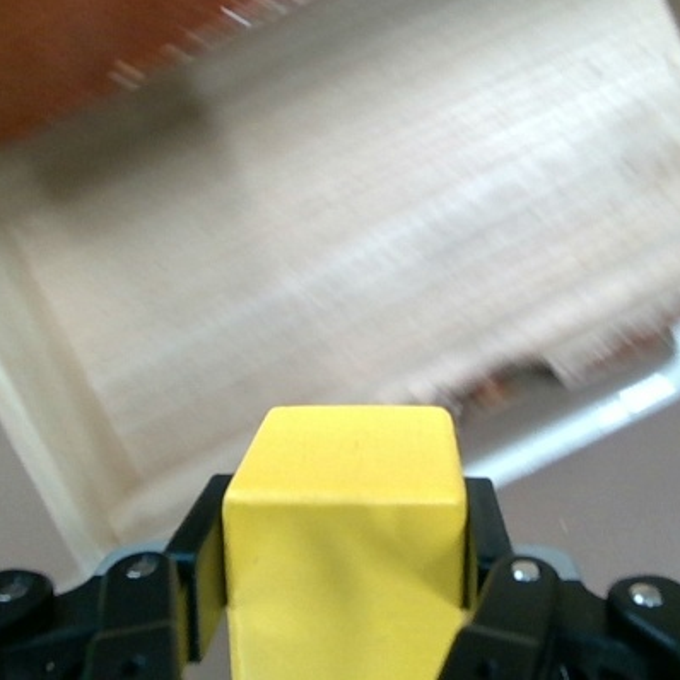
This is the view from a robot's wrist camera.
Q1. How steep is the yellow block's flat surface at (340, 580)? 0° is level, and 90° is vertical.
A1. 3 deg

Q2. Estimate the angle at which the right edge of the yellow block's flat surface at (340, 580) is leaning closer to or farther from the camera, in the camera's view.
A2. closer by 5 deg

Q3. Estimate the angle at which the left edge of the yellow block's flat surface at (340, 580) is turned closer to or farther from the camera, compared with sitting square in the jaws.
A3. 0 deg

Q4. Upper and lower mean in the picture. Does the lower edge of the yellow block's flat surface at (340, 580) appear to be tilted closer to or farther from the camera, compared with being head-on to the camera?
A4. farther

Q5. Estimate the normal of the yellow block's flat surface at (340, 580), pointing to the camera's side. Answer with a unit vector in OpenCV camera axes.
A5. [-0.08, 0.20, -0.98]

